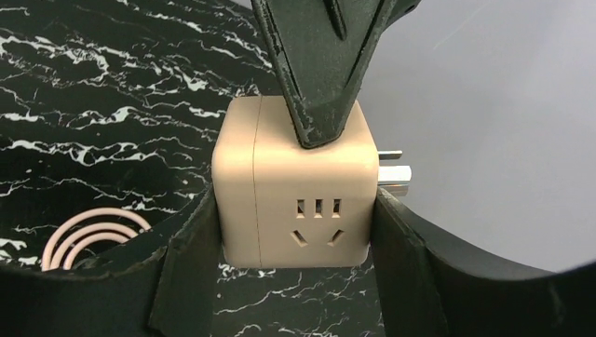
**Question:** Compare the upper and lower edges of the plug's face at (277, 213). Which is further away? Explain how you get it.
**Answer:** Normal (right, down, forward): (0.02, 0.56, -0.83)
Result: Lower

